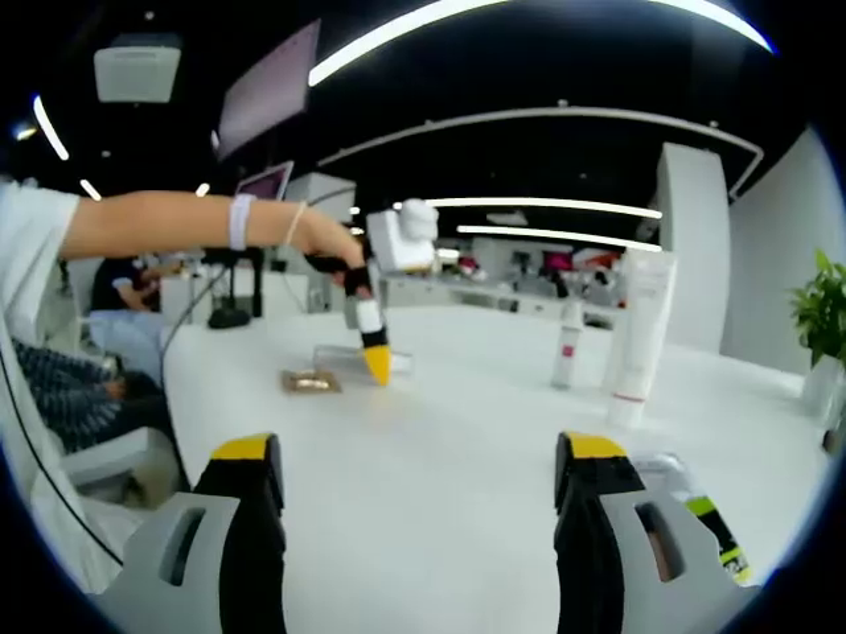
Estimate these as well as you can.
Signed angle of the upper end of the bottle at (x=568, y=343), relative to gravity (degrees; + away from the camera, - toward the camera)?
6

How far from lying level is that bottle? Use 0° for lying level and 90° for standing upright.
84 degrees

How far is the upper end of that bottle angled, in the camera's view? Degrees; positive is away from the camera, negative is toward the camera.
-5

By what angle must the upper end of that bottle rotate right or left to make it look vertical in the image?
Turn it left by 10 degrees

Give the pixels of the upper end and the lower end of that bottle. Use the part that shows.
(x=575, y=298) and (x=559, y=388)

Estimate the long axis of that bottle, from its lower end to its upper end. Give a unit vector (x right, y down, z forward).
(0.13, -0.99, -0.06)

